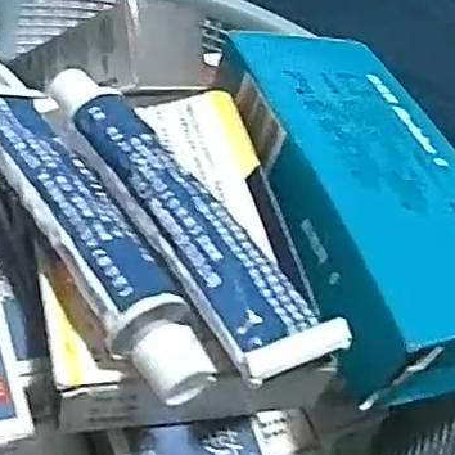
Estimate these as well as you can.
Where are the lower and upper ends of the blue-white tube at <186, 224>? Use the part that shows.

<304, 380> and <61, 72>

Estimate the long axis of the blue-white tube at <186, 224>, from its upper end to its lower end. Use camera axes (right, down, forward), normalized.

x=0.57, y=0.71, z=-0.42

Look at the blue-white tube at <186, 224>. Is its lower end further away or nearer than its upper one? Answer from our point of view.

nearer

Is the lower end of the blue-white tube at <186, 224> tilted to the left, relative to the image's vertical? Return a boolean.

false

